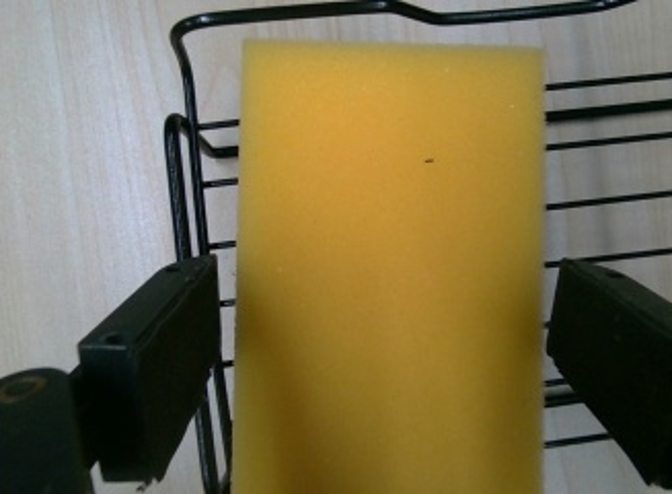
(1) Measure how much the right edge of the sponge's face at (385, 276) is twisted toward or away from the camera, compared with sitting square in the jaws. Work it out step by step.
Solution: Normal (right, down, forward): x=0.01, y=-0.03, z=-1.00
Line between the fingertips: x=1.00, y=0.01, z=0.00
Result: 1 degree away
